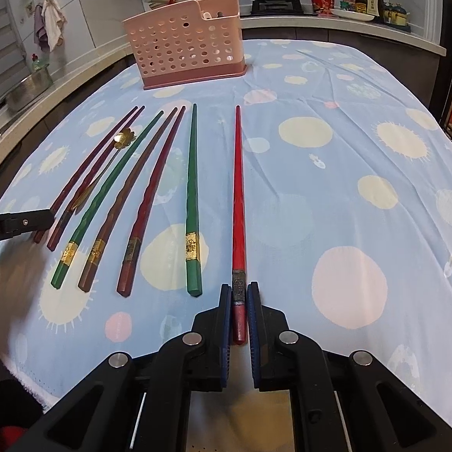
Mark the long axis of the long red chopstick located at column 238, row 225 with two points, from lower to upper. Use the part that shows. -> column 239, row 344 and column 238, row 105
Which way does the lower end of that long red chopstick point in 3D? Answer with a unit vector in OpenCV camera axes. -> (-0.03, 0.79, -0.62)
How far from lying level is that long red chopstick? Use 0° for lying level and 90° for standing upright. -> 2 deg
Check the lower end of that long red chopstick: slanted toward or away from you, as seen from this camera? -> toward
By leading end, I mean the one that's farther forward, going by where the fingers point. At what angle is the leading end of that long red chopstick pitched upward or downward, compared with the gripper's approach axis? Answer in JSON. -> {"direction": "up", "degrees": 39}
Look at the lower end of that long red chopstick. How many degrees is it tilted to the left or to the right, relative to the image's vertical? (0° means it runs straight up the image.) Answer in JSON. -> {"direction": "none", "degrees": 0}
